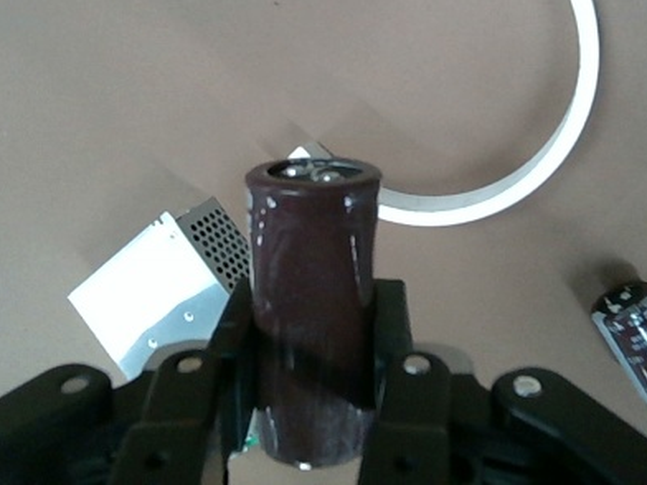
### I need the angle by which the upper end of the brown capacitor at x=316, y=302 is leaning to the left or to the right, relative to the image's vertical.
1 deg left

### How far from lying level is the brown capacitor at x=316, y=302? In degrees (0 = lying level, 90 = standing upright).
3 deg

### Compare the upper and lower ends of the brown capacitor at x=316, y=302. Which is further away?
lower

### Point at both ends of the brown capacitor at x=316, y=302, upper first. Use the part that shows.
x=314, y=159 and x=317, y=466

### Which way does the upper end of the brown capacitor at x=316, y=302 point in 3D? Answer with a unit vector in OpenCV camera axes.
[-0.01, -0.94, -0.35]

